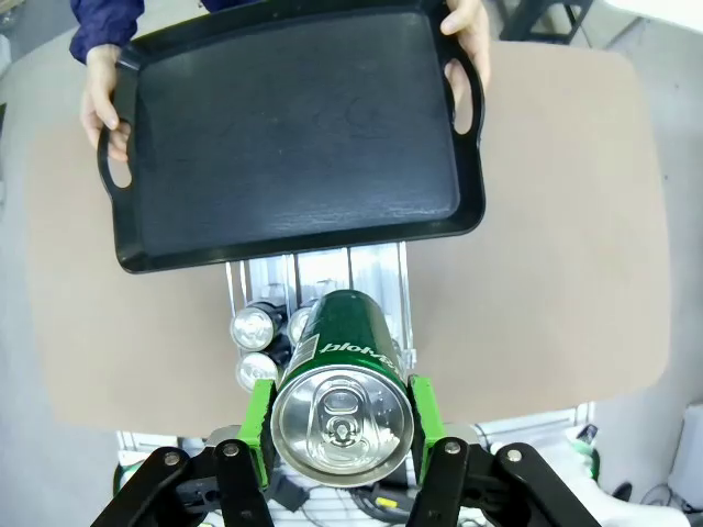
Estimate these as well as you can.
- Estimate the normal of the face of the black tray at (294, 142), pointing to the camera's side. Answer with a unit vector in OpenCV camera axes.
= x=-0.06, y=0.03, z=-1.00
